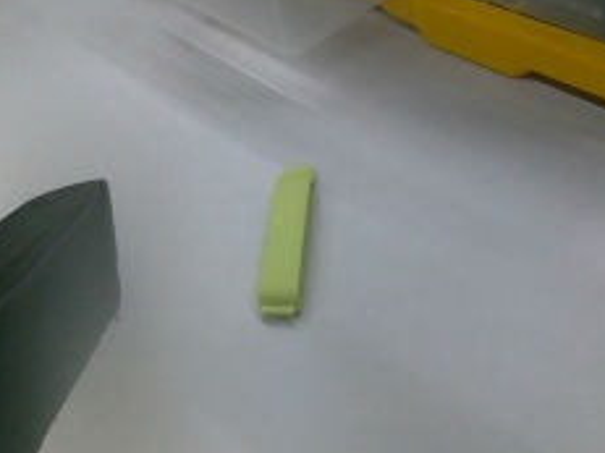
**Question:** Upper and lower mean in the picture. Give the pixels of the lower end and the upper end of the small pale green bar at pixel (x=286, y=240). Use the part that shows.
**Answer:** (x=275, y=319) and (x=297, y=164)

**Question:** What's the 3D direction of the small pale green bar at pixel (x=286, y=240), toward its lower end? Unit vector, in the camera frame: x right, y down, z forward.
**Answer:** (-0.09, 0.76, -0.64)

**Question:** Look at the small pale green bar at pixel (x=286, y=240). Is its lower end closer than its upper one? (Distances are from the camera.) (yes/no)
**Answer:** Yes

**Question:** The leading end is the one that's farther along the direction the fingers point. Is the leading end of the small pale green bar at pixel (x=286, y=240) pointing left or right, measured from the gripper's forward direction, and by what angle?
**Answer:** 3 degrees right

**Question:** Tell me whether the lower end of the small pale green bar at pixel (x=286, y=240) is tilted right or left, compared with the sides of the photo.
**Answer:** Left

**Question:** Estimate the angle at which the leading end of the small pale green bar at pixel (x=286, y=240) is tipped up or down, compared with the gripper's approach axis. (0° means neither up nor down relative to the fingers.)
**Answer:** 26 degrees up

